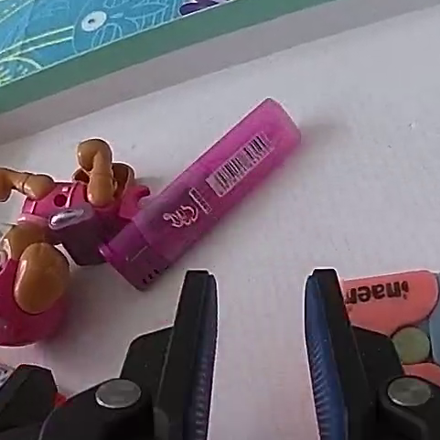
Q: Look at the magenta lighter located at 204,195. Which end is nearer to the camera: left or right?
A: the left end
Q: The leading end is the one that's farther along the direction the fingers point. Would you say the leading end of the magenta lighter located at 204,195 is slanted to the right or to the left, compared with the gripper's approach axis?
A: to the right
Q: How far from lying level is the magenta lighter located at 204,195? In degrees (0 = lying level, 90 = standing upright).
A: 1°
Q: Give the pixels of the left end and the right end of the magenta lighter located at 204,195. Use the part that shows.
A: 116,272 and 292,117
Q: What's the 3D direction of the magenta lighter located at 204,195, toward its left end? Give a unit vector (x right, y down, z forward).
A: (-0.73, 0.66, -0.16)
